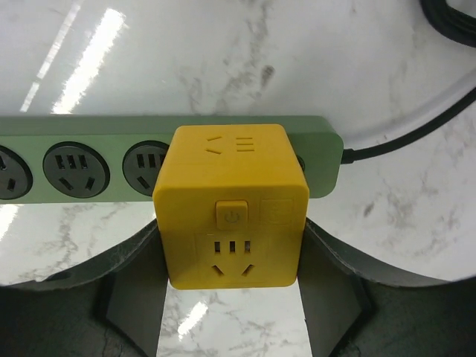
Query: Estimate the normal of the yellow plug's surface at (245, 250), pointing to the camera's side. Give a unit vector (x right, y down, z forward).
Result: x=0.04, y=0.46, z=-0.89
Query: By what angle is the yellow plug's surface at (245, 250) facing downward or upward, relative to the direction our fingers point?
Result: Up by 22°
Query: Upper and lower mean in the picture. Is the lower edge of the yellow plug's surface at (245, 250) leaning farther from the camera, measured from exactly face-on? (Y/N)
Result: Y
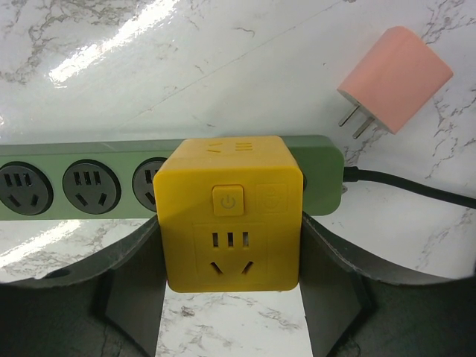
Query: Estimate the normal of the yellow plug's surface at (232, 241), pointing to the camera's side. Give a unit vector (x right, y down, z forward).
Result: x=0.00, y=0.31, z=-0.95
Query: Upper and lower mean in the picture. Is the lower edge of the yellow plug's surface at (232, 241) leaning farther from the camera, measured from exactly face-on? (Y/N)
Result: Y
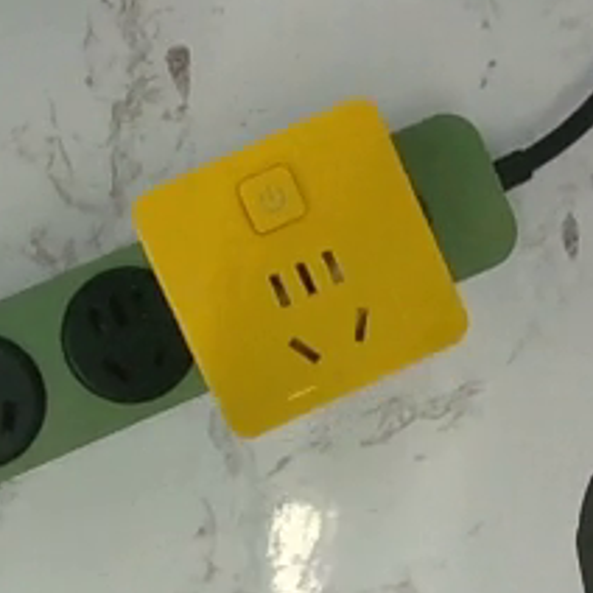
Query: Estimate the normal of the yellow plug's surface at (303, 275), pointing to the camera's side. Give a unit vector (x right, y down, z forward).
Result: x=0.10, y=0.01, z=-0.99
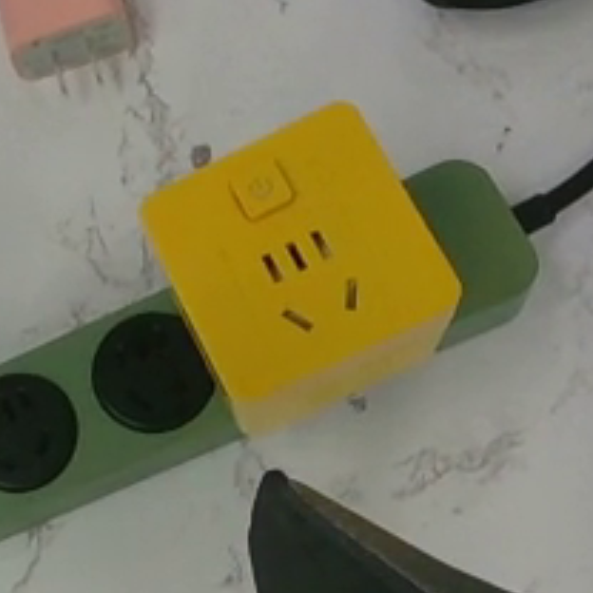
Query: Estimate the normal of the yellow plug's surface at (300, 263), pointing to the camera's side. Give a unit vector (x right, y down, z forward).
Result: x=0.01, y=-0.26, z=-0.97
